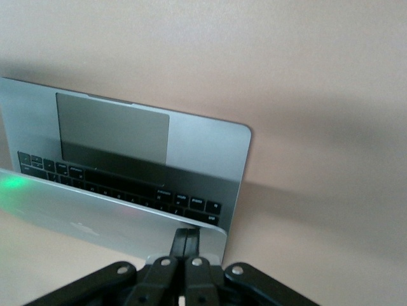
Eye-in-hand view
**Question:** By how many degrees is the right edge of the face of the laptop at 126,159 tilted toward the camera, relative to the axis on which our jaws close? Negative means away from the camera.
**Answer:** 14

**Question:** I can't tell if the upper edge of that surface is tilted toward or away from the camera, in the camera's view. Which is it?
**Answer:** toward

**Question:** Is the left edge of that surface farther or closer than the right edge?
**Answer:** farther

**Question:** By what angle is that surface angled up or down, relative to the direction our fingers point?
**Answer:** down by 15 degrees

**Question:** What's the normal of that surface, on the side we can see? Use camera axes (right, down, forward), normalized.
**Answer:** [-0.24, 0.35, -0.91]

